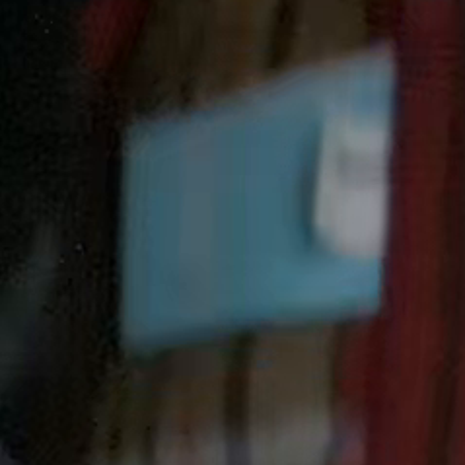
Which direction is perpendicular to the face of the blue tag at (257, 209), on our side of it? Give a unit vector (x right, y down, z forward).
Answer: x=-0.39, y=-0.46, z=-0.80
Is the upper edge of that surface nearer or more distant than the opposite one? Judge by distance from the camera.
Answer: more distant
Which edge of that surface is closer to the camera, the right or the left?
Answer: right
